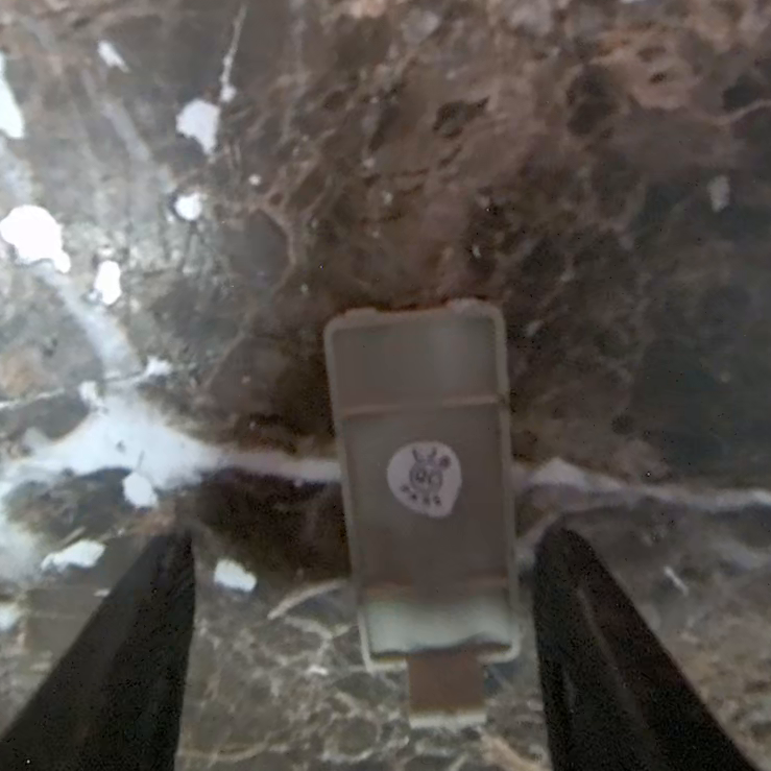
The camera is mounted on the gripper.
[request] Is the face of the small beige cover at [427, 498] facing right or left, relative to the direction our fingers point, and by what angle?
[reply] 3° left
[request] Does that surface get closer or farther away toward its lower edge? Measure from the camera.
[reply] farther away
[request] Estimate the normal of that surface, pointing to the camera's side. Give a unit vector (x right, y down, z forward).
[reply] (-0.01, 0.59, -0.81)
